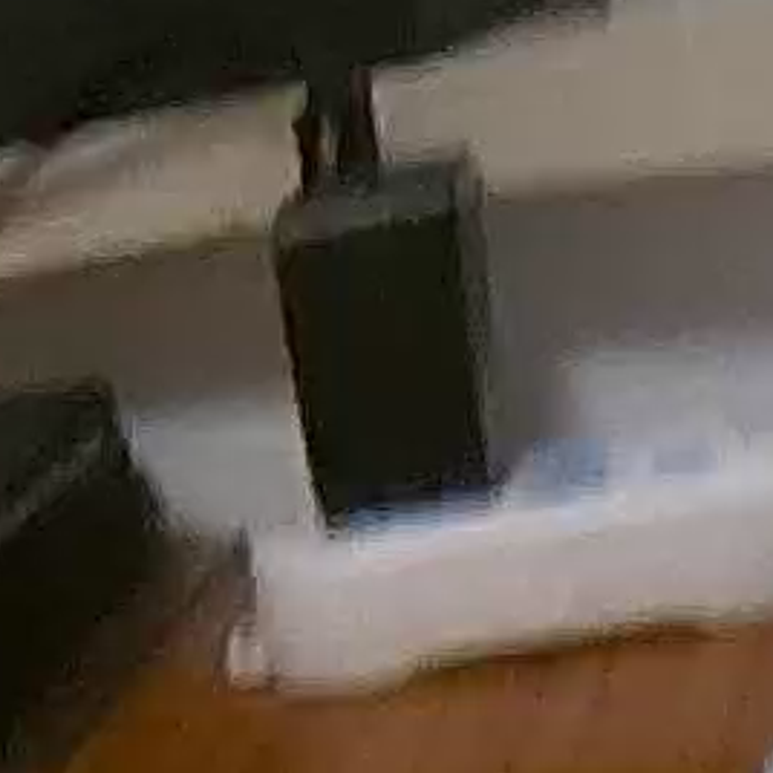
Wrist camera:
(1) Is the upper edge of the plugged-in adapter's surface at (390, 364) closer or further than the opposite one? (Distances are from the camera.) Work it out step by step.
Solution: Normal (right, down, forward): (-0.10, 0.28, -0.95)
Result: Closer
